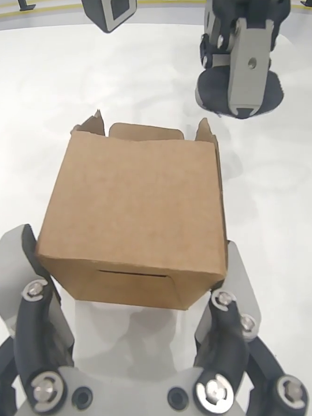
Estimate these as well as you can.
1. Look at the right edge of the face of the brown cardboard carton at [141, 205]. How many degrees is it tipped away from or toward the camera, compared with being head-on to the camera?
Away from the camera by 2°
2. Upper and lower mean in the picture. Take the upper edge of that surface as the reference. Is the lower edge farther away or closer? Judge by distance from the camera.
Closer
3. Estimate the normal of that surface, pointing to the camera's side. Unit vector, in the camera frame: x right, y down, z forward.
x=0.08, y=-0.61, z=-0.79
